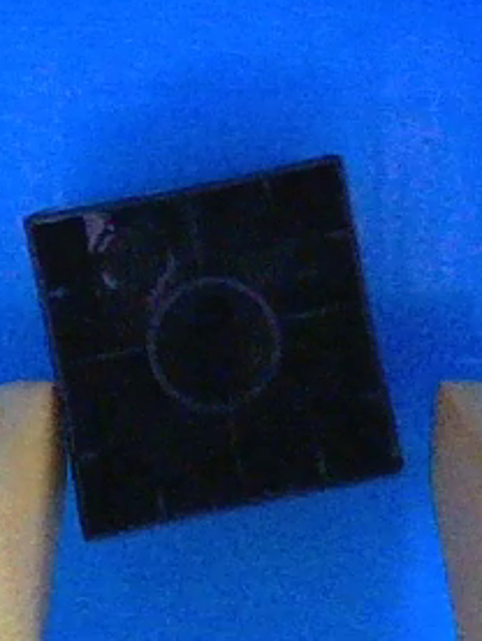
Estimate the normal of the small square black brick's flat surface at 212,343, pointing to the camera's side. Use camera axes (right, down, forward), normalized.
(0.05, 0.14, -0.99)

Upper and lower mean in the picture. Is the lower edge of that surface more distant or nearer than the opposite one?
more distant

